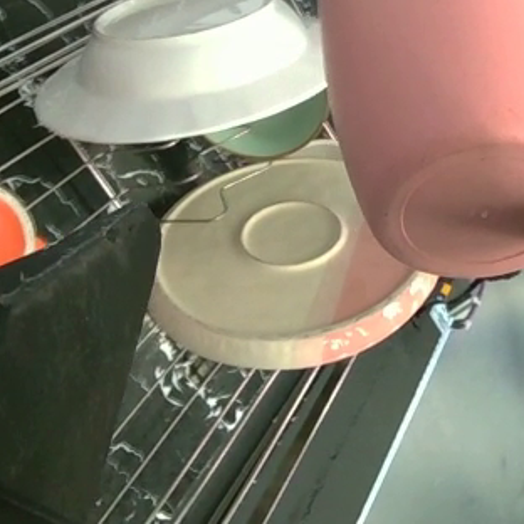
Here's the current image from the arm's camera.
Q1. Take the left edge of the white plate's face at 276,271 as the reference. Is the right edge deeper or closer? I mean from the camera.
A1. closer

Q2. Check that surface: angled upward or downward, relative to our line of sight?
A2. up

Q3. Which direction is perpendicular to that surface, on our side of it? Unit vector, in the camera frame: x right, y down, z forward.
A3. x=-0.12, y=-0.74, z=-0.67

